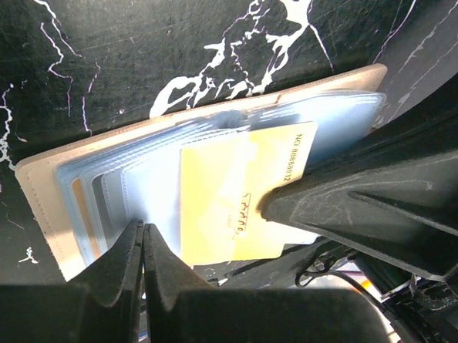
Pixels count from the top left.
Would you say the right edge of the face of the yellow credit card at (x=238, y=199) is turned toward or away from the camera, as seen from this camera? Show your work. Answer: Normal (right, down, forward): (0.30, 0.58, -0.76)
Result: Away from the camera.
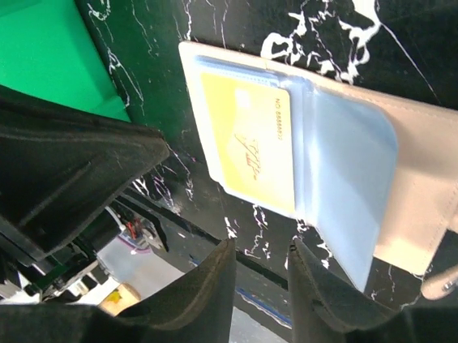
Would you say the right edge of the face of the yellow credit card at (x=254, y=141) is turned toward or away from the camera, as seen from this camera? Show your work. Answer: Normal (right, down, forward): (-0.59, 0.60, -0.54)
Result: Toward the camera.
